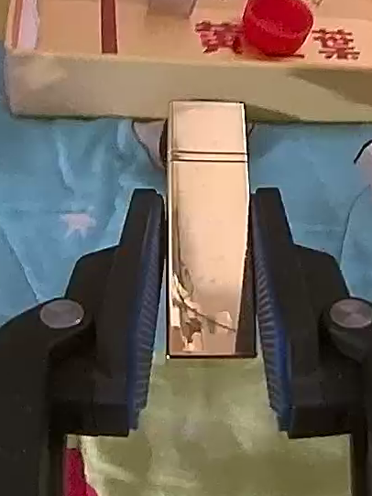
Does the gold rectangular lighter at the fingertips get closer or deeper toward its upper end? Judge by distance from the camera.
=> Deeper
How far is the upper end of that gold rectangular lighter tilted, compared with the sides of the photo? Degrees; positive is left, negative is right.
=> -2
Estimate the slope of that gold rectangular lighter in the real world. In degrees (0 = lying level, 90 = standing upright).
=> 15°
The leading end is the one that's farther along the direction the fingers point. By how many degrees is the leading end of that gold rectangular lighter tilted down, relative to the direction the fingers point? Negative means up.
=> -45
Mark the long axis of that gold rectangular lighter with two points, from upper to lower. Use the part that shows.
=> <213, 101> and <202, 358>
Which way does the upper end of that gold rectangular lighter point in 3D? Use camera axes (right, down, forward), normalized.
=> x=0.05, y=-0.98, z=0.18
